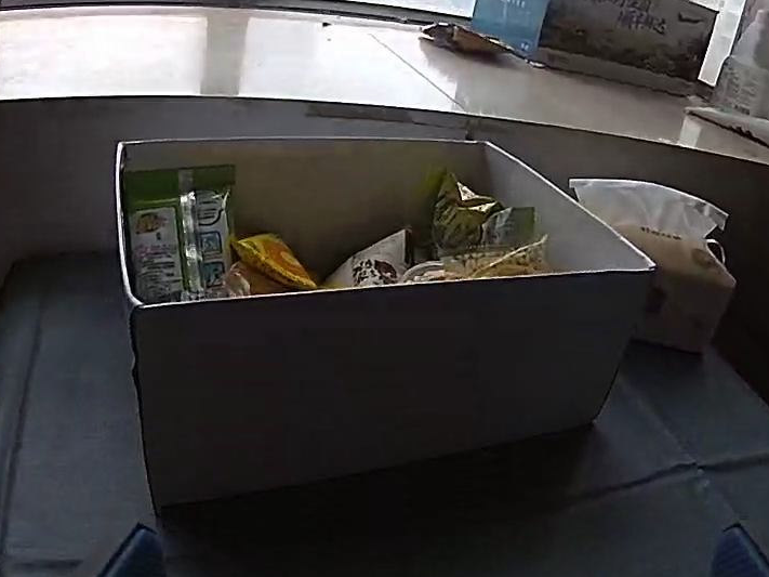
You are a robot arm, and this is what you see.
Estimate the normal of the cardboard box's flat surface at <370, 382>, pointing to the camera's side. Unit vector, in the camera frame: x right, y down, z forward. x=0.38, y=0.52, z=-0.77
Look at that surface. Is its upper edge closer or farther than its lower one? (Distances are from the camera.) Closer.
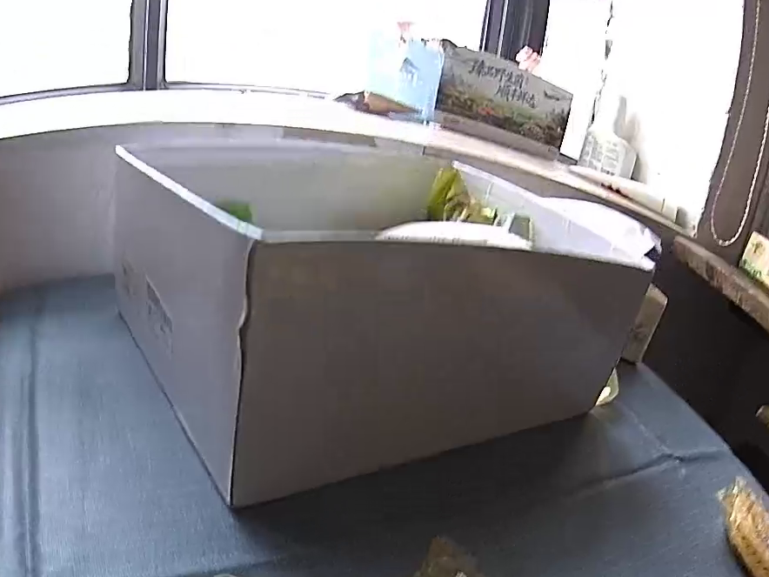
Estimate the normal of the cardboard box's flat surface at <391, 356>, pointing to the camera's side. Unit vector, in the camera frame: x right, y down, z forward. x=0.57, y=0.42, z=-0.71
